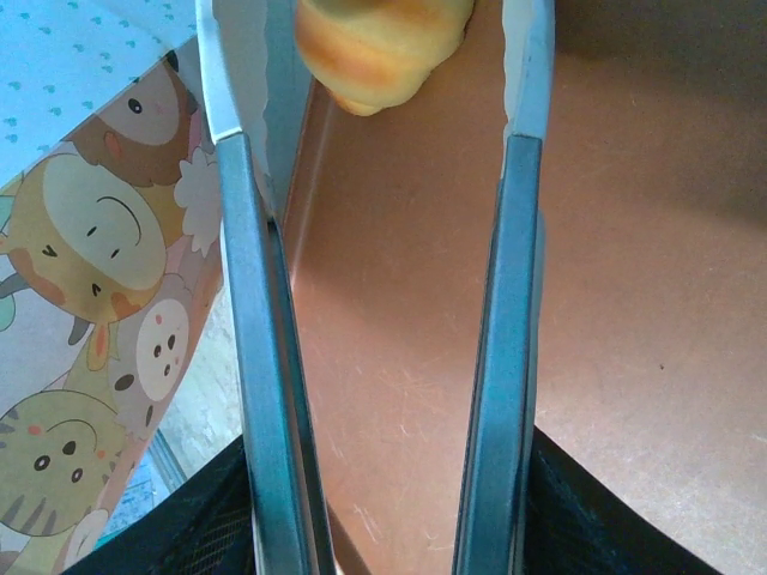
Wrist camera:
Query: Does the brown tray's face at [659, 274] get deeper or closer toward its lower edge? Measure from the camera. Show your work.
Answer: Normal (right, down, forward): [-0.76, 0.17, -0.62]
Result: Deeper.
